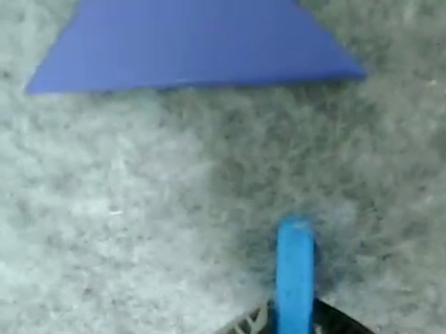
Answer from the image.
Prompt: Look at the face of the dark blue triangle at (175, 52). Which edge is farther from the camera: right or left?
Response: the left edge

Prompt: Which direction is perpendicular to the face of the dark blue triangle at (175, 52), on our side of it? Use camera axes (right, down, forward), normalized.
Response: (-0.18, 0.21, -0.96)

